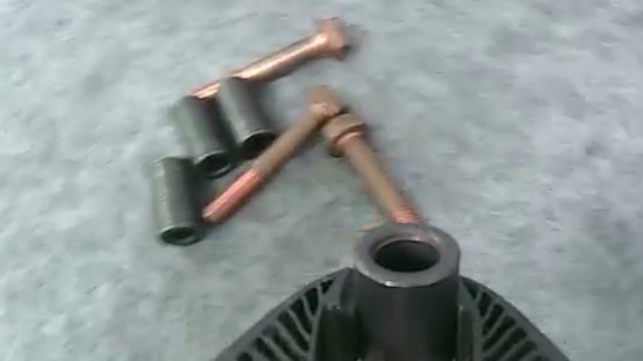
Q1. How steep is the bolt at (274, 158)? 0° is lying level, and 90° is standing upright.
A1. 5°.

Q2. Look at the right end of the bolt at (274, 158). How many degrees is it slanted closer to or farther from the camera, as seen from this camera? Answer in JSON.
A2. {"direction": "closer", "degrees": 3}

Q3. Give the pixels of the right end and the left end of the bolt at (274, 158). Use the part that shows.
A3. (337, 97) and (207, 221)

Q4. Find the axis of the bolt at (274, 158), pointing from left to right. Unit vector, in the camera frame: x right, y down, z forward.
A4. (0.71, -0.71, -0.02)

